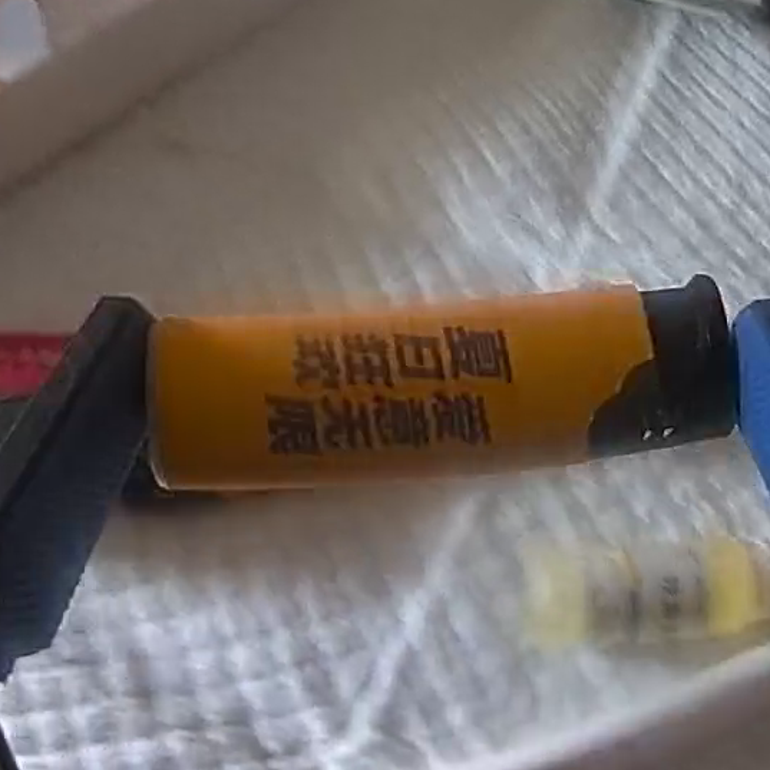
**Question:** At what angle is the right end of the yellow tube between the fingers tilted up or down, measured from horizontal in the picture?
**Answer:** 5° up

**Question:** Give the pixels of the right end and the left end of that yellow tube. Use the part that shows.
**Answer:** (735, 354) and (142, 407)

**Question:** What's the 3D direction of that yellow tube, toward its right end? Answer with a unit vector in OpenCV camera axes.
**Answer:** (1.00, -0.08, 0.04)

